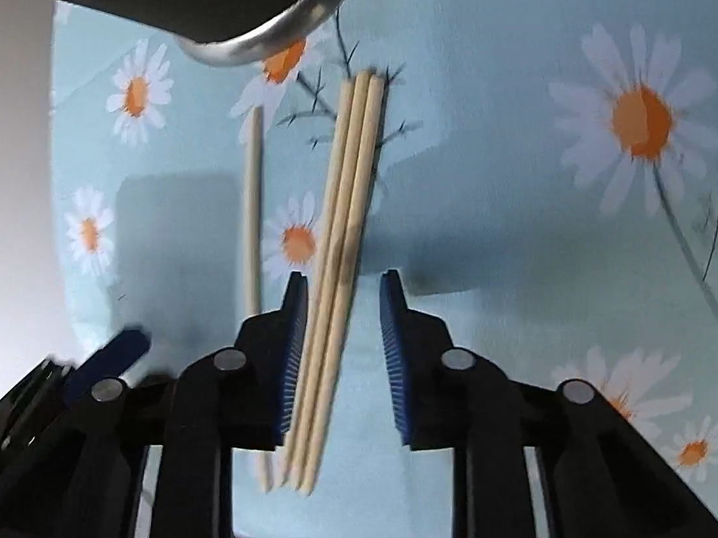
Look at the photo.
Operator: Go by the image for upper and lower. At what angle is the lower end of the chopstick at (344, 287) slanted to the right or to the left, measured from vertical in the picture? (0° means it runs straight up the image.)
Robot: 10° left
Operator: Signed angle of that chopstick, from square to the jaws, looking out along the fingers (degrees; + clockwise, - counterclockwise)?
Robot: 9
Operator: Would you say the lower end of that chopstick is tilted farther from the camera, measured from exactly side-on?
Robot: yes
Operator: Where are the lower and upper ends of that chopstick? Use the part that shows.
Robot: (307, 494) and (377, 76)
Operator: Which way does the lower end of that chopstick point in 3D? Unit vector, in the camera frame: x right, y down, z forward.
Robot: x=-0.16, y=0.94, z=0.29
